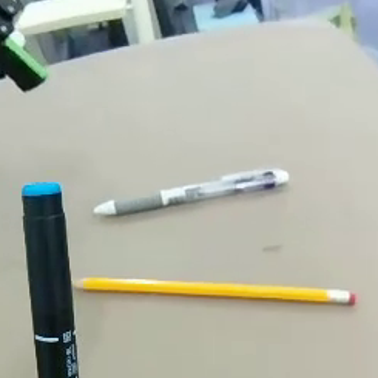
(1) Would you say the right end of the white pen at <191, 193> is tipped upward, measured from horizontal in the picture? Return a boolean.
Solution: true
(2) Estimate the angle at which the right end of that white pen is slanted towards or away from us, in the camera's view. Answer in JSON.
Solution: {"direction": "away", "degrees": 6}
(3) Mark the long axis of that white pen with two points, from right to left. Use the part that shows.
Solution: <287, 174> and <95, 214>
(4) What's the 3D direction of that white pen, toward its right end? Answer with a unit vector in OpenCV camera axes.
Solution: x=0.97, y=-0.22, z=0.10
